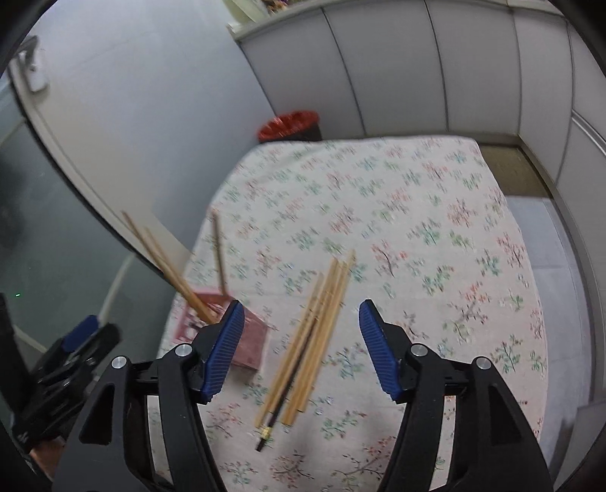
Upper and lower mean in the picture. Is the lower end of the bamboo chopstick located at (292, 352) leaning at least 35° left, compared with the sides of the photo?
No
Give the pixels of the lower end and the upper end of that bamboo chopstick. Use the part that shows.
(258, 428) and (324, 274)
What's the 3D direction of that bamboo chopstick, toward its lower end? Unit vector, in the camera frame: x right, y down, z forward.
x=-0.37, y=0.78, z=-0.50
